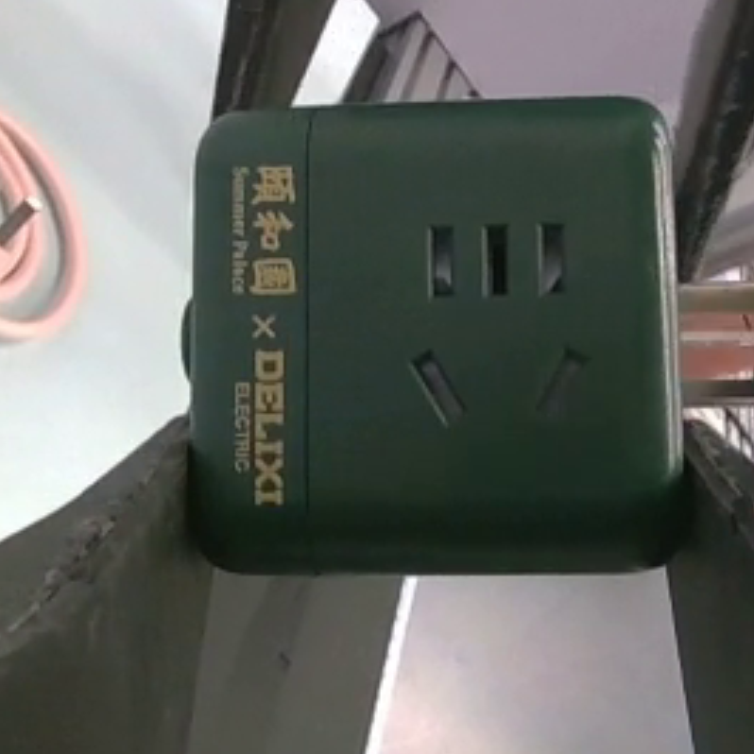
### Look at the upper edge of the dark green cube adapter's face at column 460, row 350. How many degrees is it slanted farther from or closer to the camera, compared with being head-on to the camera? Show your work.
Normal (right, down, forward): x=-0.10, y=-0.06, z=-0.99
Result: farther by 5 deg

